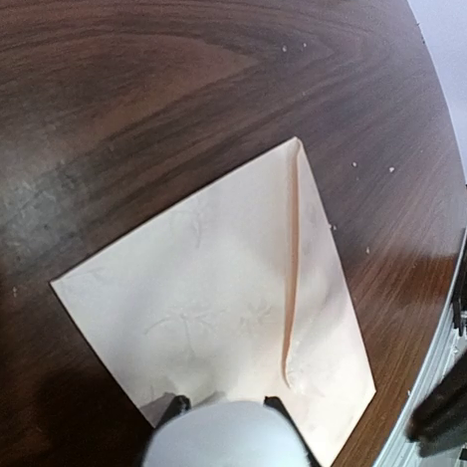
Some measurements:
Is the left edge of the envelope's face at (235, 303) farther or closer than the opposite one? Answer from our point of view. closer
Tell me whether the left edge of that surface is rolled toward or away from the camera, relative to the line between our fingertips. toward the camera
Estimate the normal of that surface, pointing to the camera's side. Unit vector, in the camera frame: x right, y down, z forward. [0.66, -0.07, -0.75]
